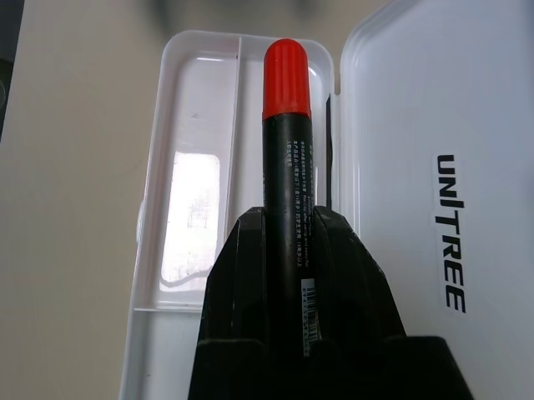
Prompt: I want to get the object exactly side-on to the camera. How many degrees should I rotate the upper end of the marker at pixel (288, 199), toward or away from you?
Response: turn it 10 degrees toward me

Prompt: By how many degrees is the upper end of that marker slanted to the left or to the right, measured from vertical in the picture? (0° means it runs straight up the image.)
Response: 1 degree left

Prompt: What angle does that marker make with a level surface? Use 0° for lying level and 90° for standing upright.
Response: 4 degrees

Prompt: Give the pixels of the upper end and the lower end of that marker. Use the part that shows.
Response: (287, 39) and (289, 360)

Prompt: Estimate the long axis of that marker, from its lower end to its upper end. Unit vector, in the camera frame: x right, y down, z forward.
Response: [0.00, -0.99, 0.15]

